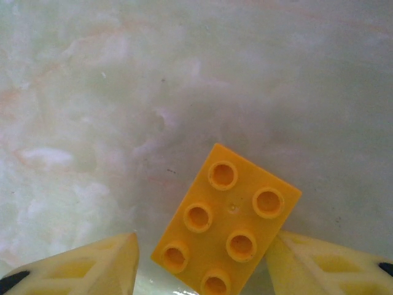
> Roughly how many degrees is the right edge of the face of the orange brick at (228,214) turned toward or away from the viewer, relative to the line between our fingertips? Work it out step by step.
Normal (right, down, forward): x=-0.24, y=-0.03, z=-0.97
Line between the fingertips: x=1.00, y=-0.03, z=-0.02
Result: 13° toward.
